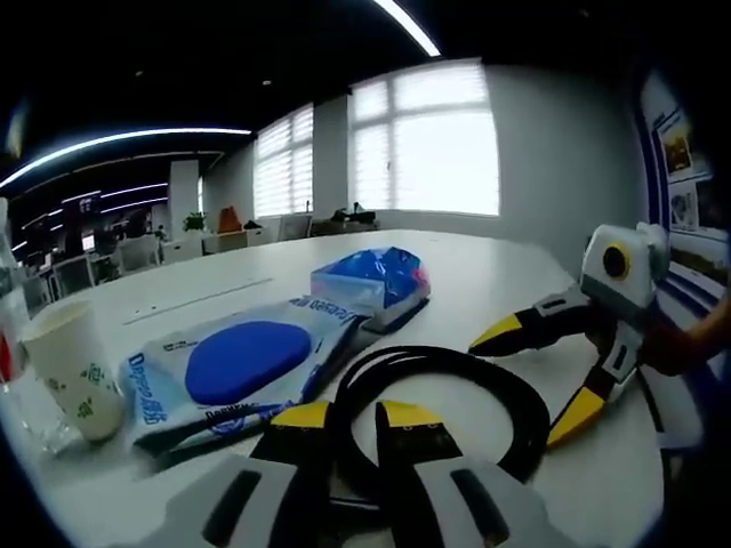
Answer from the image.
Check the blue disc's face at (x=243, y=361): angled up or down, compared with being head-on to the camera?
up
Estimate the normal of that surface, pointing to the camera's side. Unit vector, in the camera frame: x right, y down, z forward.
[0.07, -0.95, -0.31]
